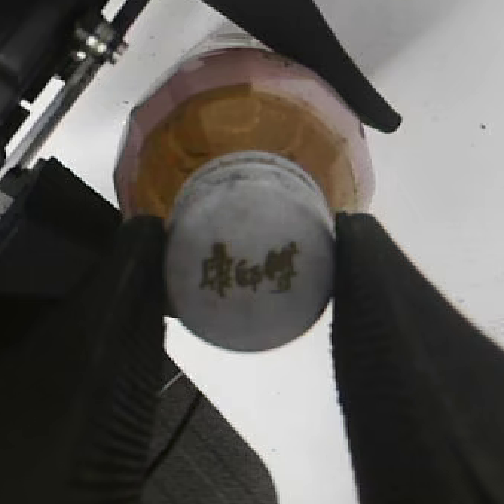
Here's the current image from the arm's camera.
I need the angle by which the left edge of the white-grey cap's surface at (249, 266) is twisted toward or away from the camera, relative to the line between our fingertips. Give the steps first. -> Normal (right, down, forward): [-0.03, 0.24, -0.97]
Line between the fingertips: [1.00, -0.01, 0.02]
Result: away from the camera by 3°
